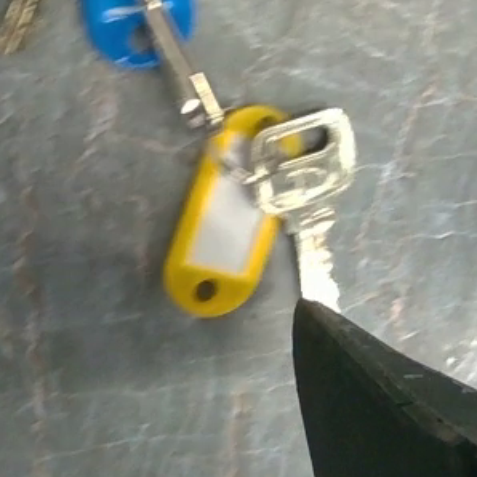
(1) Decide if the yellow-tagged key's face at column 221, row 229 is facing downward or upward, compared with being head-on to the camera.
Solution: Down
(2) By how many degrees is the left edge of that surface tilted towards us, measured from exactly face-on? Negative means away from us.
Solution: 18
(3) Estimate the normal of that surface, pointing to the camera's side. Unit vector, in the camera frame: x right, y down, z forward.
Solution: (0.32, 0.27, -0.91)
